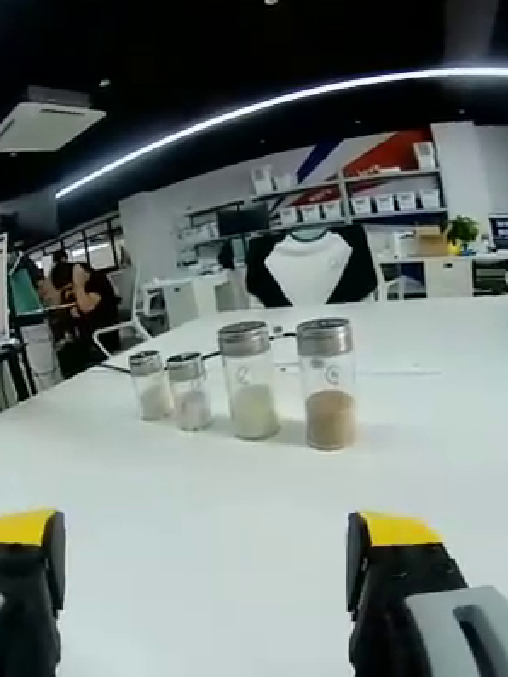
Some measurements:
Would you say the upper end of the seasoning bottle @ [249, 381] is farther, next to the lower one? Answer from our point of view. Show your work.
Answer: Ends: upper [242, 322]; lower [256, 439]
Axis, lower to upper (right, down, forward): x=-0.12, y=-0.96, z=-0.24
Result: Nope.
